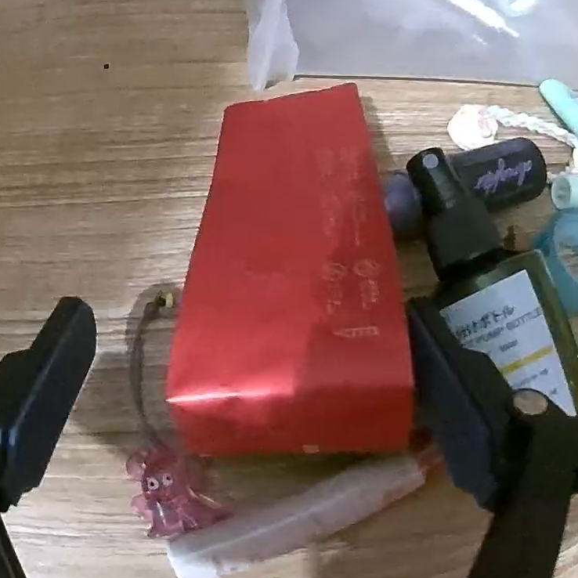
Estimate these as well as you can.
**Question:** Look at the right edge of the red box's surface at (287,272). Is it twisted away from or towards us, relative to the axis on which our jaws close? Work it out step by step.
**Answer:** Normal (right, down, forward): x=-0.09, y=-0.63, z=-0.77
Line between the fingertips: x=0.99, y=-0.01, z=0.11
Result: towards

